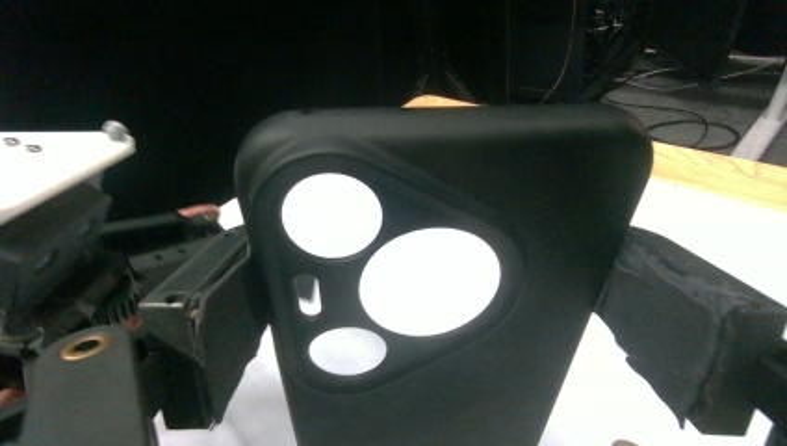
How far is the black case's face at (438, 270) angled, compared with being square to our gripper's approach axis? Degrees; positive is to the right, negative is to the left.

4

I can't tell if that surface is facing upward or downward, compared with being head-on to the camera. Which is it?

Down

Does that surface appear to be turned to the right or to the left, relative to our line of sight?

Right

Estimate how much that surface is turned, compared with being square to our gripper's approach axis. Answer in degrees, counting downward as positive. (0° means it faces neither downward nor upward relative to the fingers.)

9

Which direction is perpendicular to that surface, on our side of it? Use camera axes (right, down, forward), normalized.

[0.07, 0.45, -0.89]

